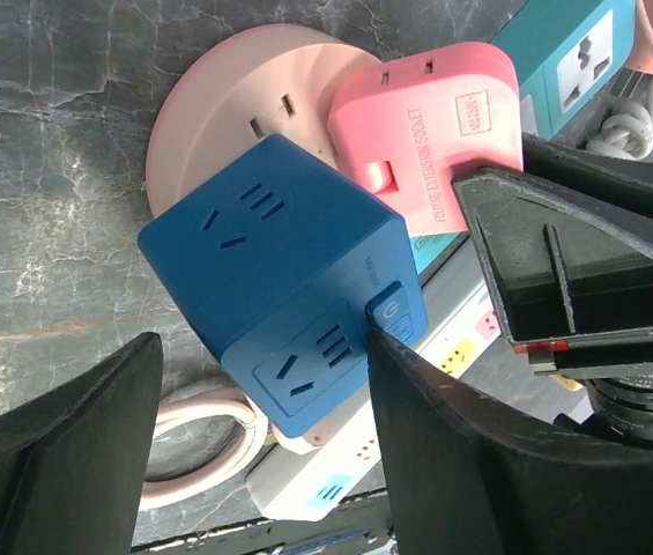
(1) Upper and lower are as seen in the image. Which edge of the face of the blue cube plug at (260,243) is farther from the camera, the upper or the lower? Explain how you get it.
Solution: Normal (right, down, forward): x=-0.16, y=-0.54, z=-0.82
Result: The upper edge
